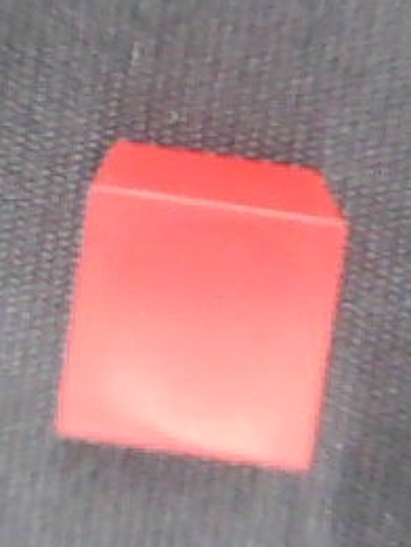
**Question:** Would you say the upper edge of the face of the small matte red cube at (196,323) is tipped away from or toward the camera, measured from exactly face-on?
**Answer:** Toward the camera

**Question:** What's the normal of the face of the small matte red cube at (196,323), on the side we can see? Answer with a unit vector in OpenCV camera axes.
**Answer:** x=-0.01, y=0.25, z=-0.97

